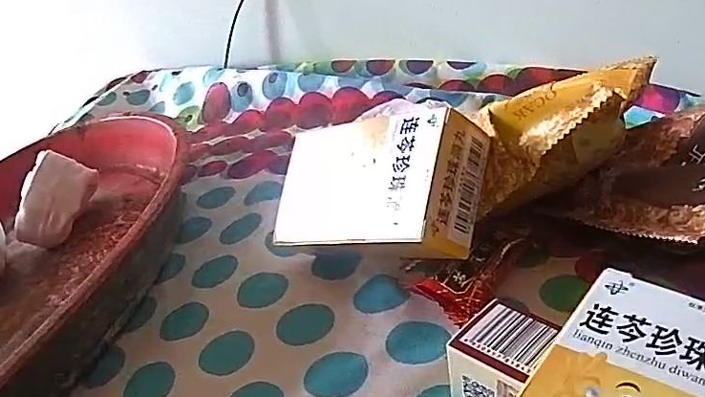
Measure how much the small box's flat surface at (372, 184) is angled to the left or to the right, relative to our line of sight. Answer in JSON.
{"direction": "left", "degrees": 45}
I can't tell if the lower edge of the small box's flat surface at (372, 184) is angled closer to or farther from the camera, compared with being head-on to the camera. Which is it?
closer
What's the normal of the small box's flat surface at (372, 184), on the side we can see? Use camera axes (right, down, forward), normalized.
(-0.69, -0.28, -0.66)
